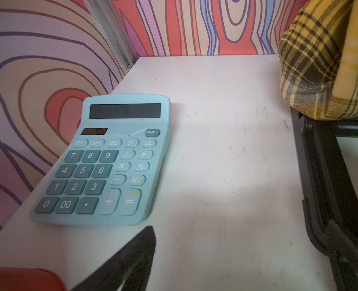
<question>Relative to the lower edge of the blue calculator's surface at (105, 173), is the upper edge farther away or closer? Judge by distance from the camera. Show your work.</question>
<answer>Normal (right, down, forward): x=-0.31, y=-0.49, z=-0.82
Result: Farther away</answer>
